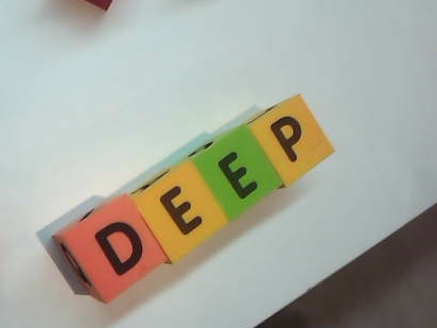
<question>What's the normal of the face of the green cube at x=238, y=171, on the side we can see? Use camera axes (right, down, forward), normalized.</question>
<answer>x=0.44, y=-0.14, z=-0.89</answer>
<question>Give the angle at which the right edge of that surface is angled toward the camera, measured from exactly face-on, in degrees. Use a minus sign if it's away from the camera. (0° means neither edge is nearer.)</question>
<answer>-28</answer>
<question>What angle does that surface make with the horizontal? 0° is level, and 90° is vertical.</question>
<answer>0°</answer>
